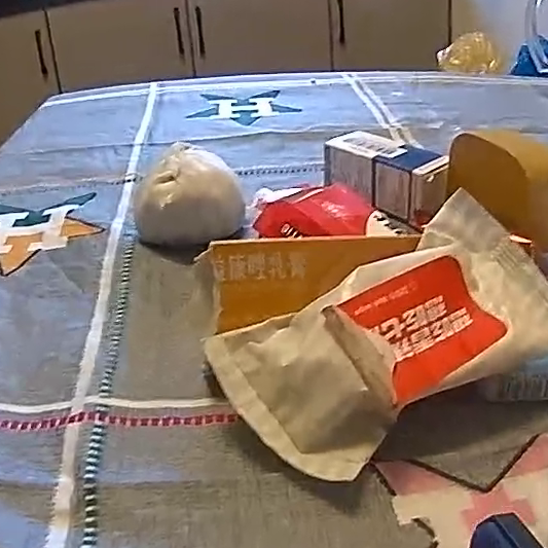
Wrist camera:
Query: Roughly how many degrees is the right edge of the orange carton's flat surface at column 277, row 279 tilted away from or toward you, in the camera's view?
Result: Away by 8°.
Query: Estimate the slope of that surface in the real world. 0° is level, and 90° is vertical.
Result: 55°.
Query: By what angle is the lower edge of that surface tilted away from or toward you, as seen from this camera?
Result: Toward by 5°.
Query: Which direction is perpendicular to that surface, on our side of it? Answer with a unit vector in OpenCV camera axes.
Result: x=0.13, y=-0.09, z=-0.99
